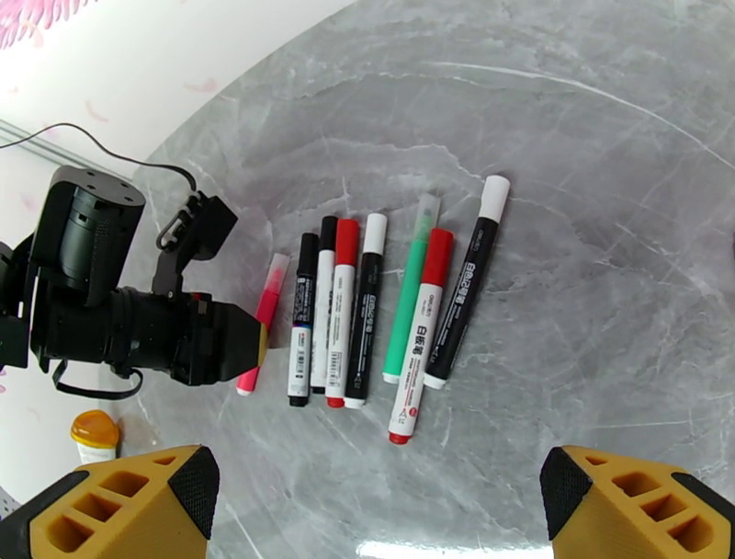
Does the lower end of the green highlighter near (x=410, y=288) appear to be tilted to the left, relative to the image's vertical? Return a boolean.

true

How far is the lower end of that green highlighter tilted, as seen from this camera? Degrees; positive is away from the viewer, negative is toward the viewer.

-10

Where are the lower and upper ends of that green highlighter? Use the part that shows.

(x=388, y=382) and (x=430, y=194)

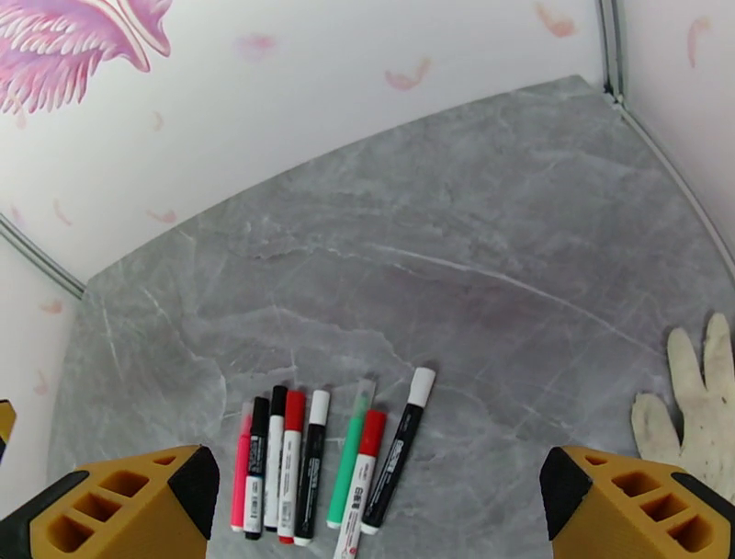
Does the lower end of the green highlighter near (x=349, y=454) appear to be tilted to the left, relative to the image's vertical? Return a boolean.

true

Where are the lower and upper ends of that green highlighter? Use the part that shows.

(x=331, y=528) and (x=367, y=379)

